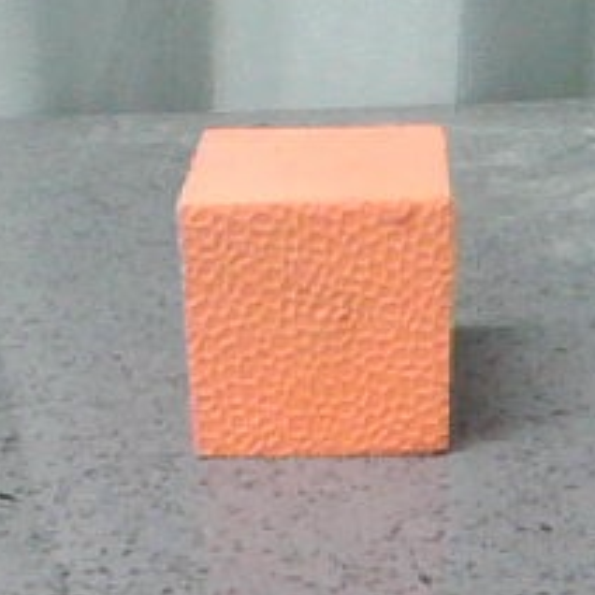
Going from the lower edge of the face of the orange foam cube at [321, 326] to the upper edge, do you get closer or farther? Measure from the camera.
Closer.

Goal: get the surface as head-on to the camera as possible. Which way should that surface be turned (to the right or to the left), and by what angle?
Turn it right by 1°.

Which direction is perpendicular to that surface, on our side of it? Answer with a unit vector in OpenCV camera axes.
x=-0.04, y=0.33, z=-0.94

